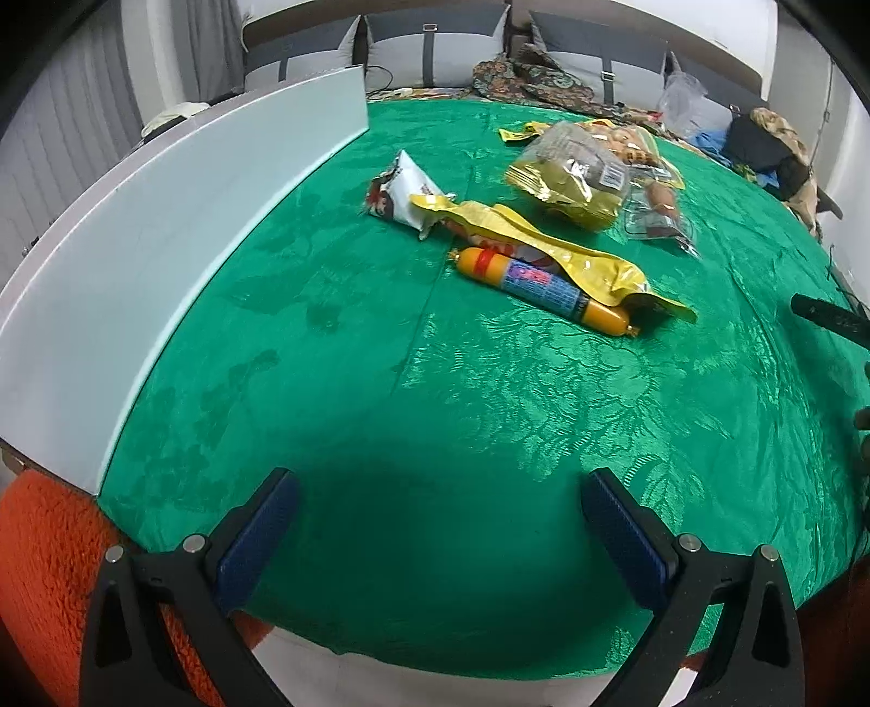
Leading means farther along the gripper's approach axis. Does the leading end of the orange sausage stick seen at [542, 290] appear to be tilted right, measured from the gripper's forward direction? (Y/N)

N

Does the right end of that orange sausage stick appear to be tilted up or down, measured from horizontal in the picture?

Down.

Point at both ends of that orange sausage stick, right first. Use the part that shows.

[629, 335] and [452, 251]

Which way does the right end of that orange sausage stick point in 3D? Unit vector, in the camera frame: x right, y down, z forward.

(0.86, 0.44, -0.27)

